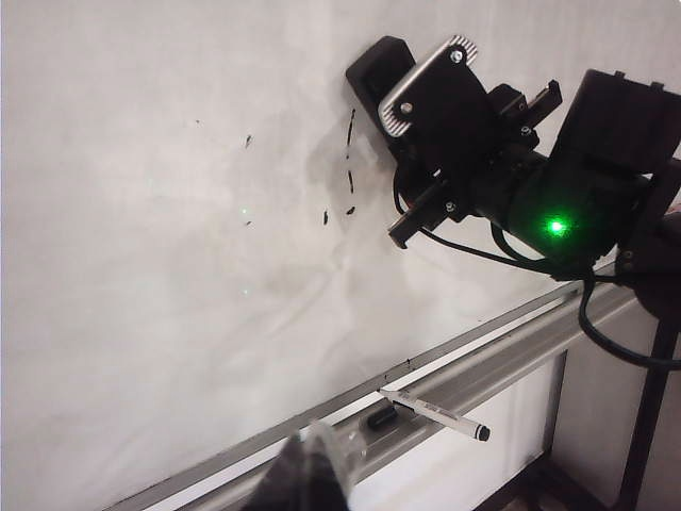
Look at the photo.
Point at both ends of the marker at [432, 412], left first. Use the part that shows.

[379, 388] and [489, 436]

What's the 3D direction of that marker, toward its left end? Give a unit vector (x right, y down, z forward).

x=-0.74, y=-0.17, z=0.65

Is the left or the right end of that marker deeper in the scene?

the left end

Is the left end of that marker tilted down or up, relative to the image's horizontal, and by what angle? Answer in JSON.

{"direction": "up", "degrees": 24}

